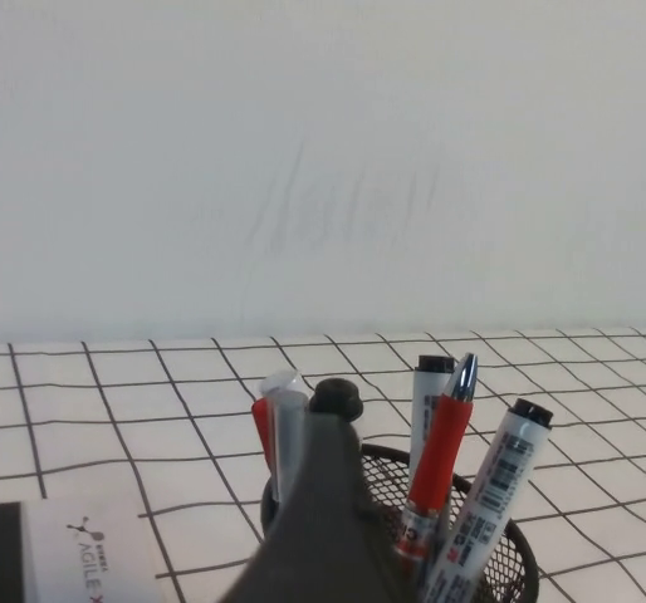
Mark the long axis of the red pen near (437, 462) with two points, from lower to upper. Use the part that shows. (404, 575) and (468, 353)
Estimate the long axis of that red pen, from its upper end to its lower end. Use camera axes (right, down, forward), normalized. (-0.25, 0.96, 0.09)
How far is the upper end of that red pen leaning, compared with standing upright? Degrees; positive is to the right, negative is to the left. -2
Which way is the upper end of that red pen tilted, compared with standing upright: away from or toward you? away from me
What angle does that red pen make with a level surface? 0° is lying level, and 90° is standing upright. 73 degrees
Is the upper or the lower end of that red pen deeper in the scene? the lower end
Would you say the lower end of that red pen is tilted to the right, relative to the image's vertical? no
